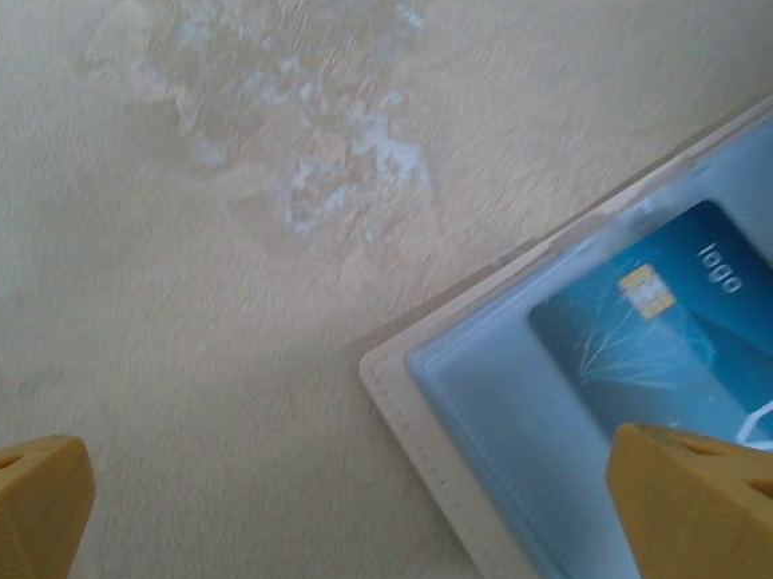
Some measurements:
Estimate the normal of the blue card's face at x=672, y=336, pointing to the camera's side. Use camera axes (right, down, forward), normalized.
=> x=-0.05, y=-0.13, z=-0.99
